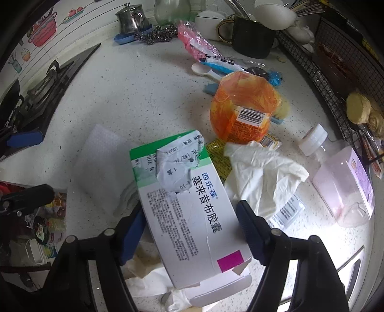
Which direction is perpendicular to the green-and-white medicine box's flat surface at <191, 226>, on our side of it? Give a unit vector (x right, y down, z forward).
(0.03, -0.44, -0.90)
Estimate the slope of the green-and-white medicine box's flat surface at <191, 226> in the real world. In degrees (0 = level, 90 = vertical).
6°.
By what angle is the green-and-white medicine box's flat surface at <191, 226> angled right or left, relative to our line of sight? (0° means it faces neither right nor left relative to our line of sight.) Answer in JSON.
{"direction": "right", "degrees": 1}
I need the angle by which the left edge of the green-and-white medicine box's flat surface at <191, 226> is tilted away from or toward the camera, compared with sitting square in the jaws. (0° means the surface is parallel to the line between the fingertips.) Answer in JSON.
{"direction": "toward", "degrees": 2}
